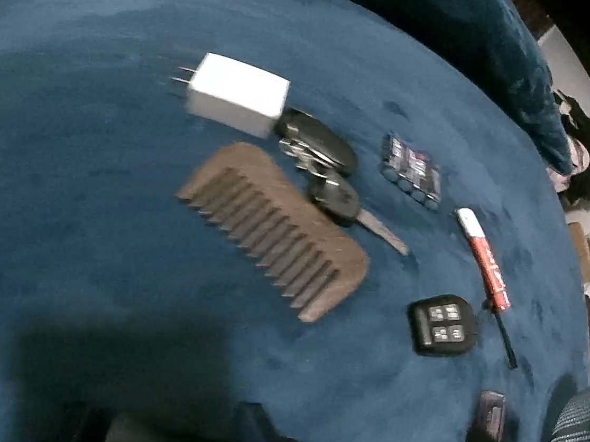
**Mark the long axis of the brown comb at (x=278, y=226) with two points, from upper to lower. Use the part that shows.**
(x=206, y=159) and (x=344, y=299)

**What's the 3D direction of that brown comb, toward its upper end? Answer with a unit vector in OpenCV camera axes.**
x=-0.70, y=-0.71, z=0.08

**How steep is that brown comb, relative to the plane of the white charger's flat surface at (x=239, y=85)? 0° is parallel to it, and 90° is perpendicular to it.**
4 degrees

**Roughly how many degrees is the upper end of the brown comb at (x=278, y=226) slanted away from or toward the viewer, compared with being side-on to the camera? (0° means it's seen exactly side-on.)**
away by 6 degrees

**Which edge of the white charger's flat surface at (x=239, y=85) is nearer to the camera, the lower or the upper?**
lower

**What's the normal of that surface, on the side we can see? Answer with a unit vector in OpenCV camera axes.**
x=0.40, y=-0.38, z=-0.84

